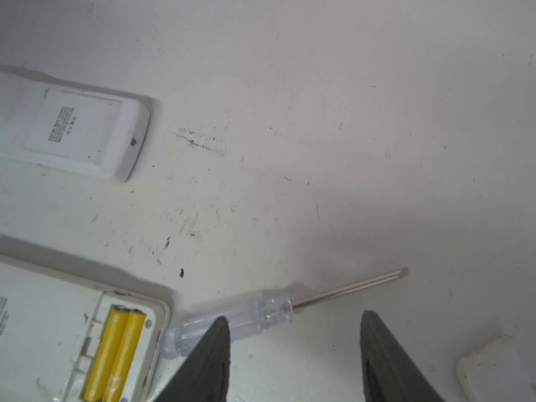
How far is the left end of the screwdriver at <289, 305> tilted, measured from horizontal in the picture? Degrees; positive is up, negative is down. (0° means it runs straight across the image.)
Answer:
-15
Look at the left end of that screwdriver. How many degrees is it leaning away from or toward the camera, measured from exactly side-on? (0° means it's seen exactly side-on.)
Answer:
Away by 5°.
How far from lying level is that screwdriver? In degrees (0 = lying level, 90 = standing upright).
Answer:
0°.
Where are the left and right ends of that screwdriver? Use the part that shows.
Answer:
<160, 341> and <409, 273>
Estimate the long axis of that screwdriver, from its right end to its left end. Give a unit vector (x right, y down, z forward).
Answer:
[-0.97, 0.24, 0.06]
